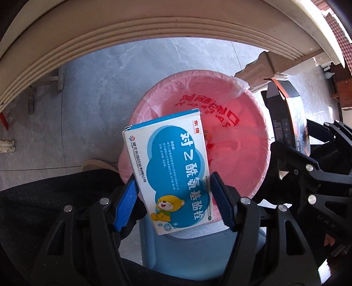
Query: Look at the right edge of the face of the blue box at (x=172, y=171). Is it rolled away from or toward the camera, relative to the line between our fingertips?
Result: away
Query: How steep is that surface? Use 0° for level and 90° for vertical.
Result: 9 deg
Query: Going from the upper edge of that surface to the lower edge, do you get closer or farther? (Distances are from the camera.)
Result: farther
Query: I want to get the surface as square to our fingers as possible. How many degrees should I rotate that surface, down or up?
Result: turn it 6 deg down
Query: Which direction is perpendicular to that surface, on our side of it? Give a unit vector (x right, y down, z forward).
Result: [0.17, 0.18, -0.97]
